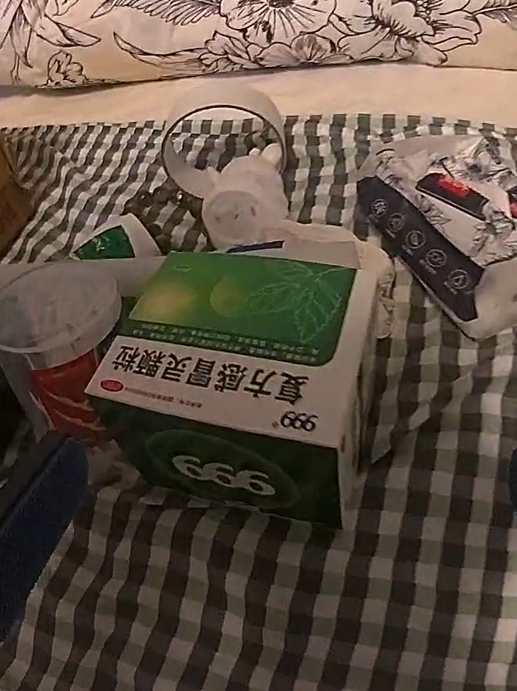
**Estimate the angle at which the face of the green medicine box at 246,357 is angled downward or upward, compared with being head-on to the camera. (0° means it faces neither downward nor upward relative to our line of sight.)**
Upward by 32 degrees

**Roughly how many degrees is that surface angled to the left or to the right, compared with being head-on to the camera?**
To the left by 11 degrees

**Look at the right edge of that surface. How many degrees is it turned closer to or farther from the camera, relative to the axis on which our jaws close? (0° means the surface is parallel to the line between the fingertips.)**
Closer to the camera by 5 degrees

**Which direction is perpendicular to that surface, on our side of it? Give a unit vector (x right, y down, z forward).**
(-0.14, -0.55, -0.82)

